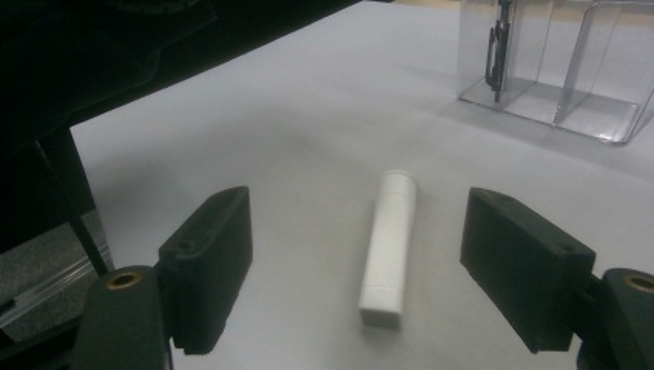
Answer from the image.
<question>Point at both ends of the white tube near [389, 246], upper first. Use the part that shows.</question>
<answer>[401, 171] and [376, 326]</answer>
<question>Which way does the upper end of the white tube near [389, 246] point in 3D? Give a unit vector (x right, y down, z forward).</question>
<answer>[0.25, -0.69, 0.67]</answer>
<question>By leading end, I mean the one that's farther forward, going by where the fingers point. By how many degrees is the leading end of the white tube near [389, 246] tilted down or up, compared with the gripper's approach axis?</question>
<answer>Up by 28°.</answer>
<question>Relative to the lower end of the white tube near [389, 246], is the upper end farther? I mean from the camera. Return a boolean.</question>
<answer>True</answer>
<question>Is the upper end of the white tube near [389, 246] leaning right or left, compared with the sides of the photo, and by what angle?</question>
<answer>Right by 9°.</answer>
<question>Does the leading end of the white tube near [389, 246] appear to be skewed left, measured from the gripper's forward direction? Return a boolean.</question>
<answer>False</answer>
